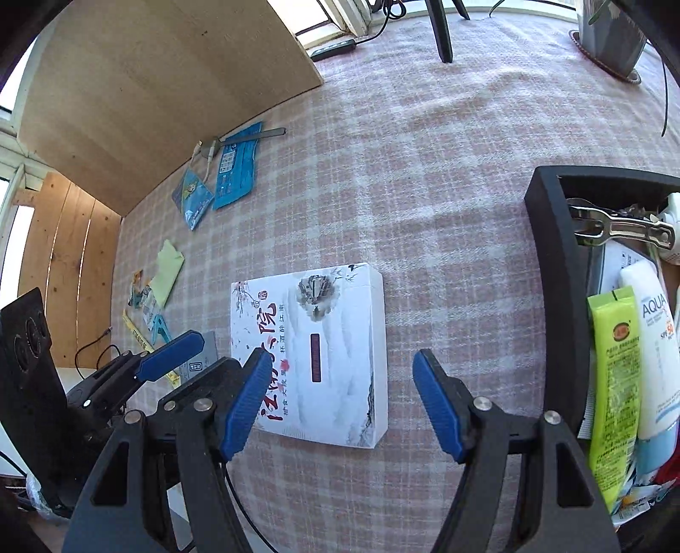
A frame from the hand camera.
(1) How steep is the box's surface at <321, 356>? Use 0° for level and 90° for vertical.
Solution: 0°
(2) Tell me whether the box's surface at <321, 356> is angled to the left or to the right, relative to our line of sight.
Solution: left
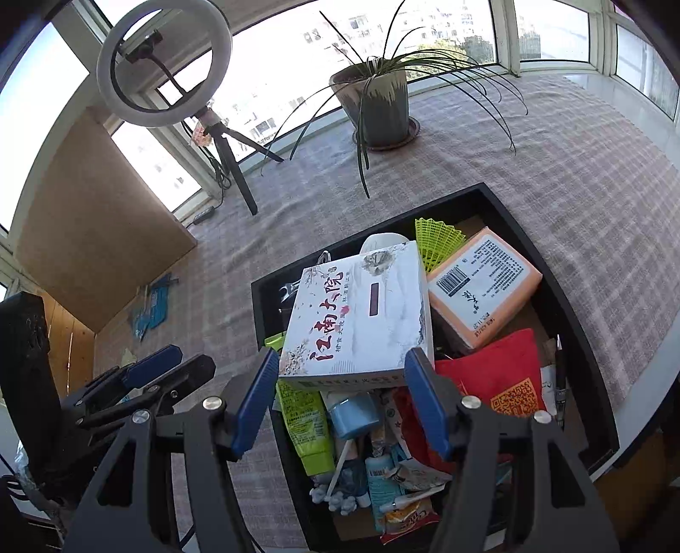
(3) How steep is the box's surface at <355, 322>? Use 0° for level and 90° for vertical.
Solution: 14°
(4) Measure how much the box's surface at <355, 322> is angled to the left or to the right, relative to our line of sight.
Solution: 25° left
